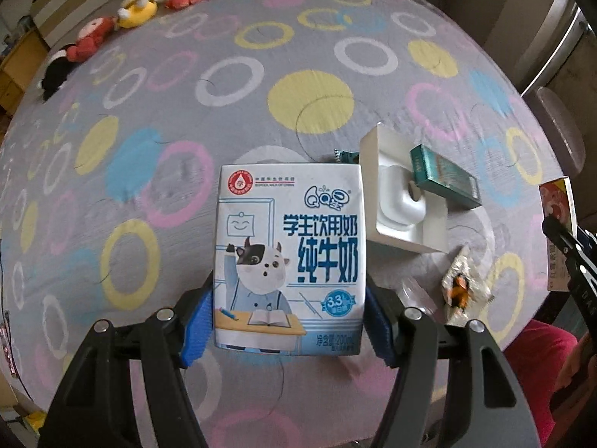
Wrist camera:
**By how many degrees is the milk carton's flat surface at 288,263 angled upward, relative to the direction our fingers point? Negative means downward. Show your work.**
Normal (right, down, forward): [-0.01, -0.13, -0.99]
Fingers: [-0.05, -0.33, 0.94]
Result: 27

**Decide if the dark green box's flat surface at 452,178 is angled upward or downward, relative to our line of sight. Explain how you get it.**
Normal (right, down, forward): [0.40, -0.15, -0.91]
Result: Up.

